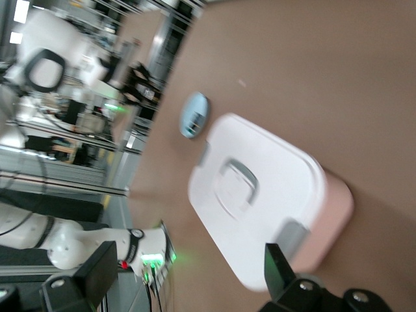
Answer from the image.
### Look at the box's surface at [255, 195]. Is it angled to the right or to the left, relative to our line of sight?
Left.

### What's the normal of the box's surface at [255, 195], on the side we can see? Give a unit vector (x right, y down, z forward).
x=-0.82, y=-0.23, z=-0.53

